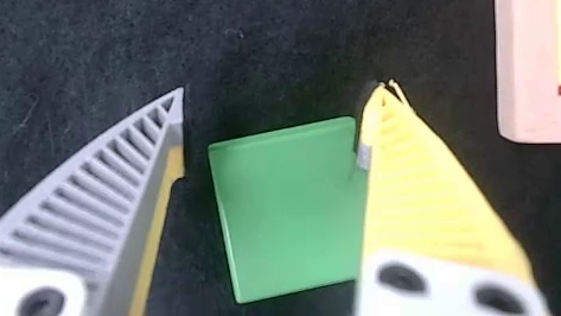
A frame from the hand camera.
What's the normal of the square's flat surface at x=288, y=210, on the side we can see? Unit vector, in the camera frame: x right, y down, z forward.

(0.03, 0.21, -0.98)

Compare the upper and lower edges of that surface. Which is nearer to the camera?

the upper edge

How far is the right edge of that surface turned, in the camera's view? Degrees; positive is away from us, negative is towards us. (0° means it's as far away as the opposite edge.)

2

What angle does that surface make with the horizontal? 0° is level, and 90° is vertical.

4°

